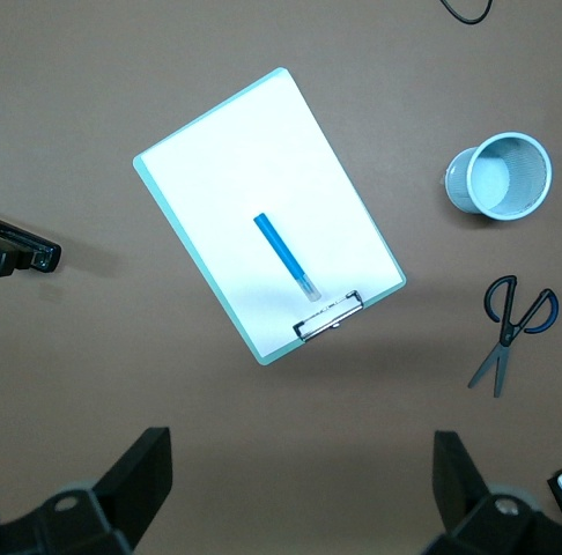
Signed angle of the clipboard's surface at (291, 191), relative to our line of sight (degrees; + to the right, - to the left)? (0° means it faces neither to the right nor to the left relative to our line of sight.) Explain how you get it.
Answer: Normal (right, down, forward): (-0.12, 0.13, -0.98)
Result: -6
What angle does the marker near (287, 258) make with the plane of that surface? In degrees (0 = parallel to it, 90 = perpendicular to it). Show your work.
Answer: Ends: lower (317, 300); upper (257, 215)
Axis, upper to lower (right, down, forward): (0.57, 0.81, 0.13)
Other normal: (-0.12, 0.13, -0.98)
Result: 5 degrees
